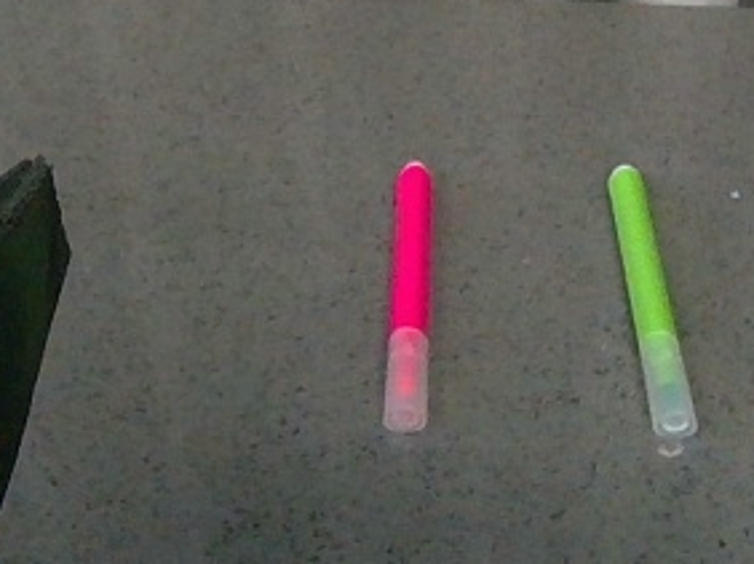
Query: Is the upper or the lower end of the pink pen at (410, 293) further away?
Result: upper
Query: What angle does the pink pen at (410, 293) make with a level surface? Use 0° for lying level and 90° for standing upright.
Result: 4°
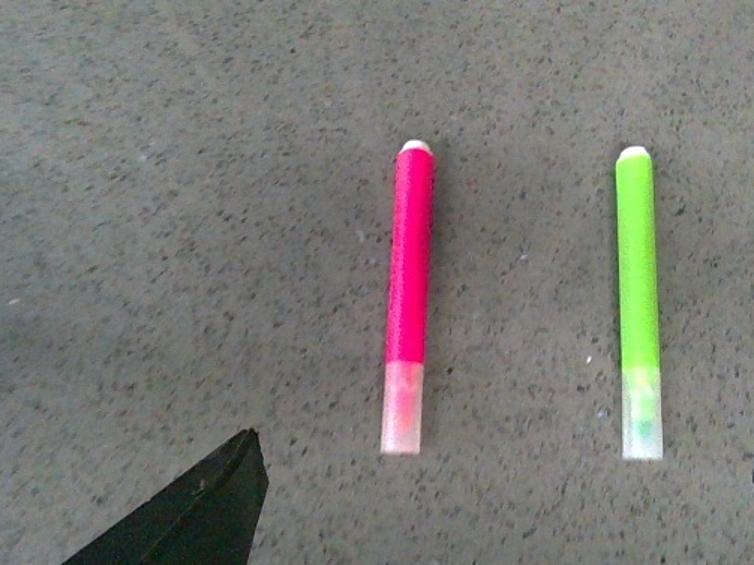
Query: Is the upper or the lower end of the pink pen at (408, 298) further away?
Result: upper
